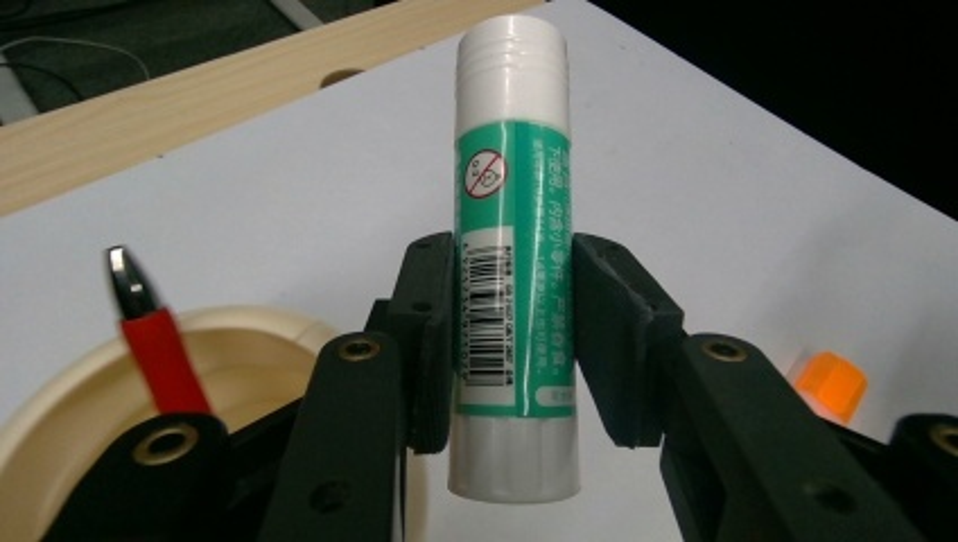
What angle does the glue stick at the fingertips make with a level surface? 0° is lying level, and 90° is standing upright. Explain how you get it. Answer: Ends: lower (517, 502); upper (513, 16)
Axis, upper to lower (right, down, forward): [0.00, 0.99, -0.11]
Up: [0.15, -0.56, -0.82]
Result: 28 degrees.
